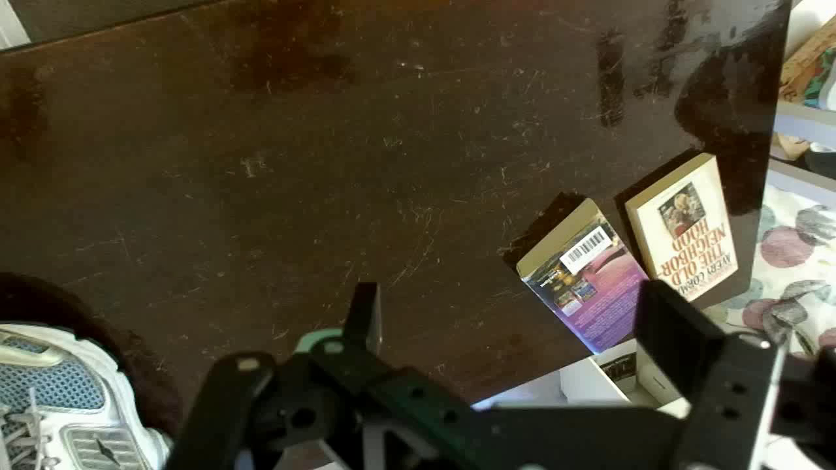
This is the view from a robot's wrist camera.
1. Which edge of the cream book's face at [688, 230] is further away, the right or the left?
right
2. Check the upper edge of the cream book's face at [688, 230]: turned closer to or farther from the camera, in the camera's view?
closer
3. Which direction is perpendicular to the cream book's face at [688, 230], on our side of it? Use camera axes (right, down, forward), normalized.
(0.28, 0.35, -0.90)
